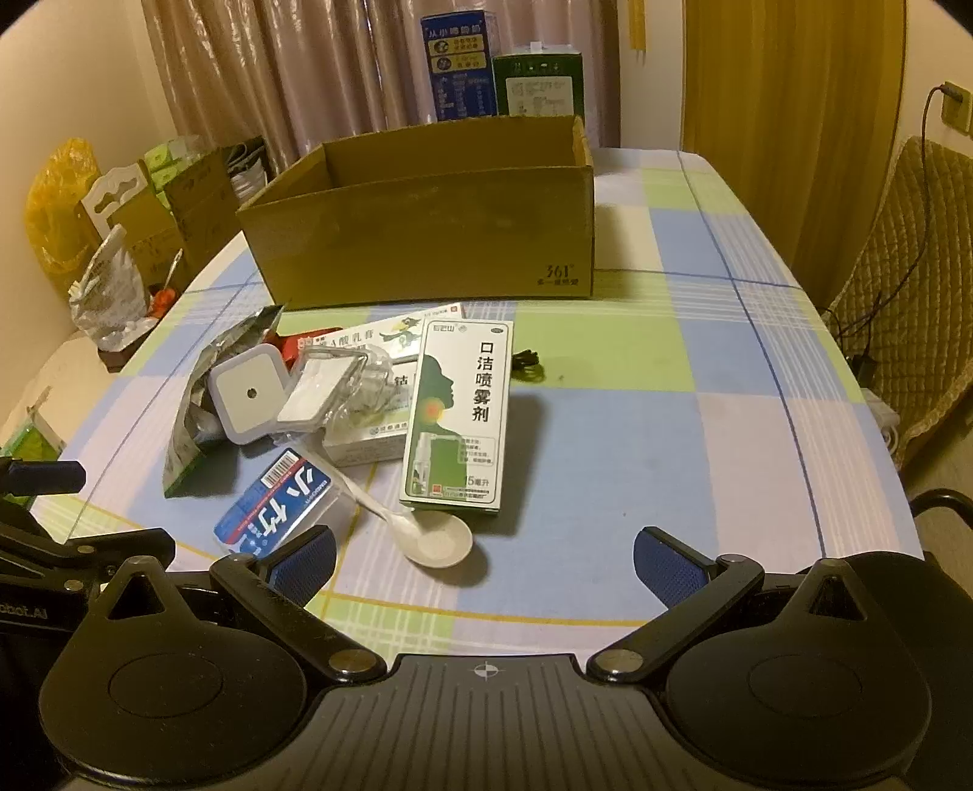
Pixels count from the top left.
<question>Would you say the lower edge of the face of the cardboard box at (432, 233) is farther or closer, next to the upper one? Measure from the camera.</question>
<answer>farther</answer>
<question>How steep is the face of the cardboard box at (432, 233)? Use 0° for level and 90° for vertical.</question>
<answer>88°</answer>
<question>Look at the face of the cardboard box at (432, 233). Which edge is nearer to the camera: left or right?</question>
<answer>right</answer>
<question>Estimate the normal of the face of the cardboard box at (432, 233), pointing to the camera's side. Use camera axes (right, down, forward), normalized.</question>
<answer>x=-0.11, y=0.74, z=-0.66</answer>
